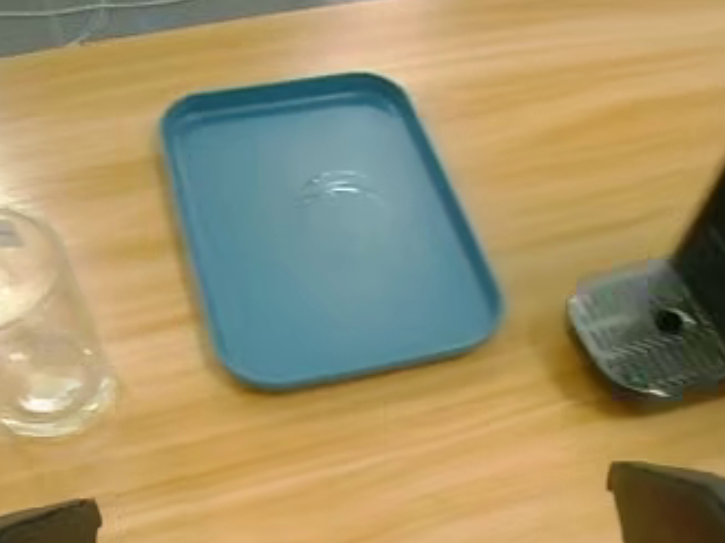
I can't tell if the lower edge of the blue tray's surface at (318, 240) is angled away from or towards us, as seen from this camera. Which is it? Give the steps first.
Normal (right, down, forward): [0.06, -0.70, -0.71]
Result: towards us
